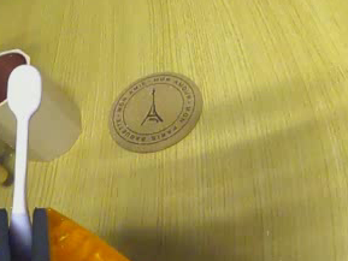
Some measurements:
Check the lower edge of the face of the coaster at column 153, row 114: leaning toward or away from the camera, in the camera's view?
Toward the camera

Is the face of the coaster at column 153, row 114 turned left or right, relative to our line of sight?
Left

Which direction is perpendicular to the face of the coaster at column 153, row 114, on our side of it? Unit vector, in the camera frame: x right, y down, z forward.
[-0.30, -0.45, -0.84]

